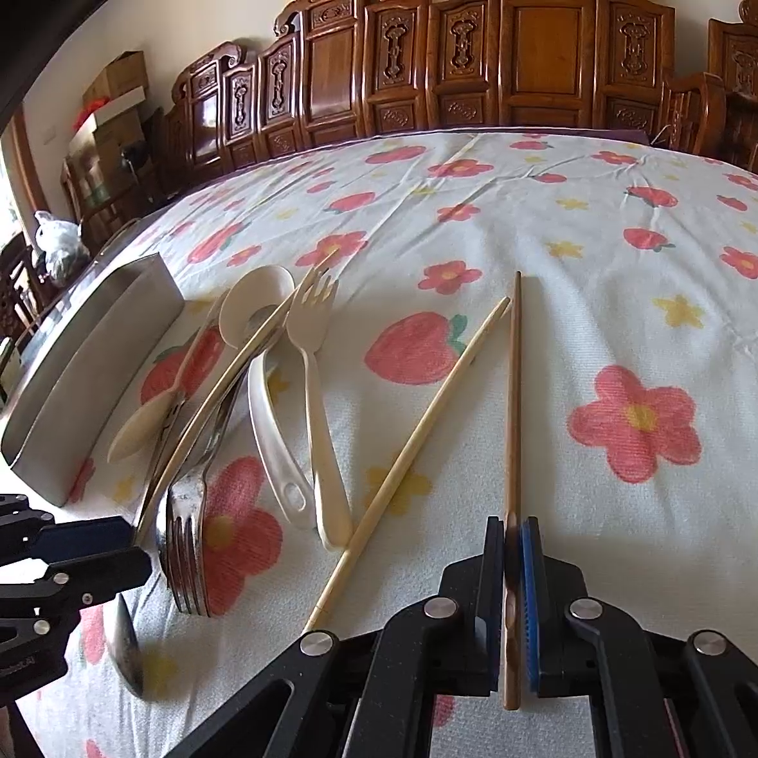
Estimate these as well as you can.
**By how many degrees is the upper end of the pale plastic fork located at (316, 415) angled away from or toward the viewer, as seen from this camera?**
Away by 50°

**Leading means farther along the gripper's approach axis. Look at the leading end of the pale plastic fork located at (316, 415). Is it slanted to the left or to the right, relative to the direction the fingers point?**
Left

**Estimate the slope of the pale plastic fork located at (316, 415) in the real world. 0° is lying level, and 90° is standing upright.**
0°

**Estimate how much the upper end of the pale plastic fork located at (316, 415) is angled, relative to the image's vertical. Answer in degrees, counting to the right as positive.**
-7

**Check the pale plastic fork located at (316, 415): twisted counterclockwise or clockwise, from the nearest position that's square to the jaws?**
CCW

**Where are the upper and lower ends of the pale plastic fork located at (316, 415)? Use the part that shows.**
(306, 278) and (341, 550)

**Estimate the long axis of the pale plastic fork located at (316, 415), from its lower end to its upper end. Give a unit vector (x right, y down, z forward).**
[-0.20, -0.66, 0.72]

